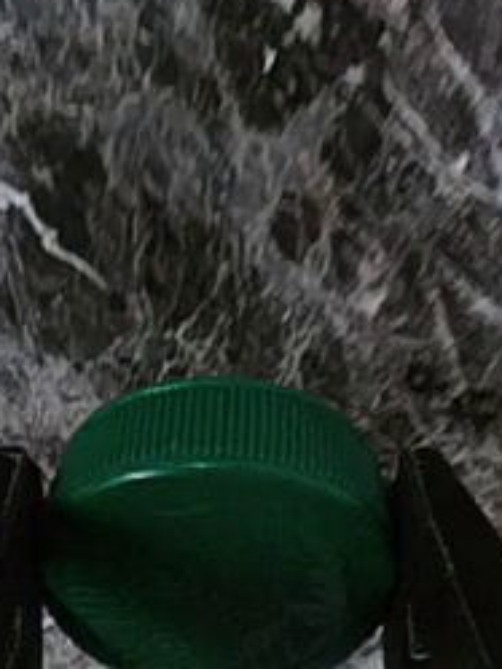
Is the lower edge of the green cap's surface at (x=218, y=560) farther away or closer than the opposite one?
Farther away
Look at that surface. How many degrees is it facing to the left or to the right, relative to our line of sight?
Left by 4°
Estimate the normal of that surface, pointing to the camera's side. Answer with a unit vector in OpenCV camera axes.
[-0.02, 0.49, -0.87]
